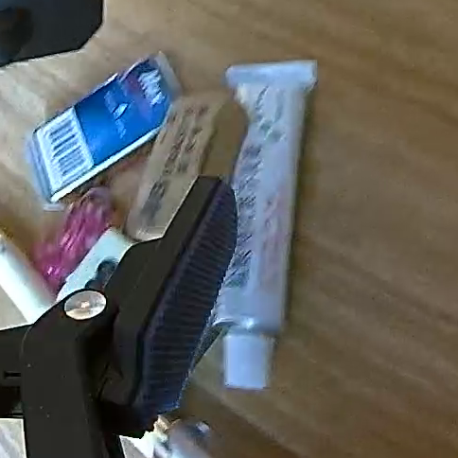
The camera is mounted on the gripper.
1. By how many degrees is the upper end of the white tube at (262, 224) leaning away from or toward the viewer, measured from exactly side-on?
25° away
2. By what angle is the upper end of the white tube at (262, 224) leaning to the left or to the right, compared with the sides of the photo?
7° right
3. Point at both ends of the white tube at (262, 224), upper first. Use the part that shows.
(284, 58) and (245, 389)
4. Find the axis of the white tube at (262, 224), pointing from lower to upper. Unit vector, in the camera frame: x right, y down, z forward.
(0.15, -0.92, 0.38)
